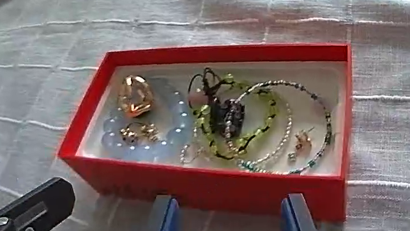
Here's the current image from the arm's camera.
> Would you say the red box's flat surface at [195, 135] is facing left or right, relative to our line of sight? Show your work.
Normal (right, down, forward): (-0.29, -0.52, -0.80)
Result: left
